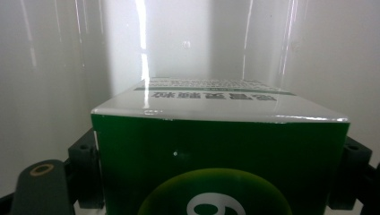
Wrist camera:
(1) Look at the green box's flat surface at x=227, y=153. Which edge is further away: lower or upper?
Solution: Lower
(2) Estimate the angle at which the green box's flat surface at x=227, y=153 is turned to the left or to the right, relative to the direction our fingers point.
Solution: 2° left
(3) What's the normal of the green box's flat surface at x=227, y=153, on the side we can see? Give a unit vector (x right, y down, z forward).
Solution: (-0.02, 0.22, -0.98)
